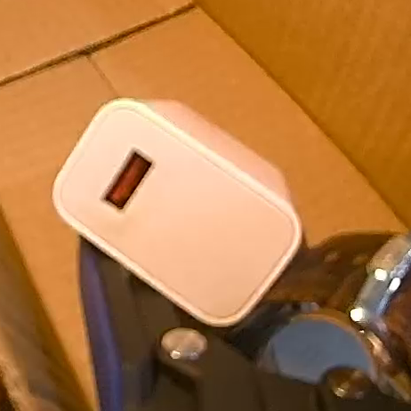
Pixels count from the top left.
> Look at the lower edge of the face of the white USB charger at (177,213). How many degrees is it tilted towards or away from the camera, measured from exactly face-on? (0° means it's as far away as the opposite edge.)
away by 12 degrees
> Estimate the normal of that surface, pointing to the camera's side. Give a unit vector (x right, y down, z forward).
[-0.11, 0.19, -0.98]
